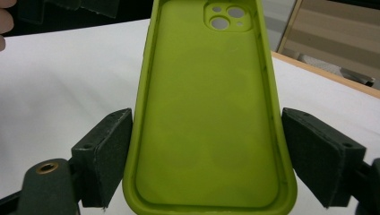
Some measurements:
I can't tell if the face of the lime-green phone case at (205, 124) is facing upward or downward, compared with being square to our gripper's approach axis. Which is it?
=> up
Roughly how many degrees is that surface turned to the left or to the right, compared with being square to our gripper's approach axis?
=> left by 1 deg
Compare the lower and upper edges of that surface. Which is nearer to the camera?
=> lower
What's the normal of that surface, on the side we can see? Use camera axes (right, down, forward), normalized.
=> x=0.00, y=-0.40, z=-0.92
